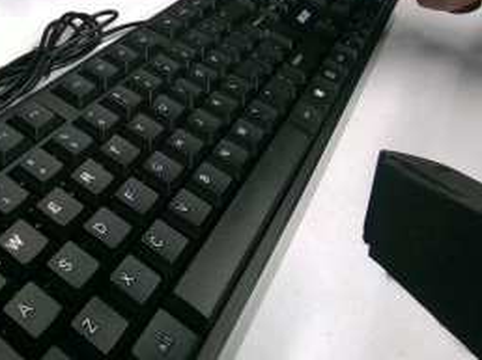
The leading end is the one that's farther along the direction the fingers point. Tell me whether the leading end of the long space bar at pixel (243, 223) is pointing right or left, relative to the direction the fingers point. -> Right.
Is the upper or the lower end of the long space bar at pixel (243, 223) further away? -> Upper.
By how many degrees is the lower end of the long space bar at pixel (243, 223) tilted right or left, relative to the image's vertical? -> 31 degrees left.
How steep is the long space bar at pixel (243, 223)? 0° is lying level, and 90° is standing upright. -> 0 degrees.
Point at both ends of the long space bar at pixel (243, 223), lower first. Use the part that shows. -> (185, 320) and (300, 128)
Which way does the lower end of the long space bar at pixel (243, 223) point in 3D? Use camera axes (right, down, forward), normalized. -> x=-0.40, y=0.60, z=-0.69
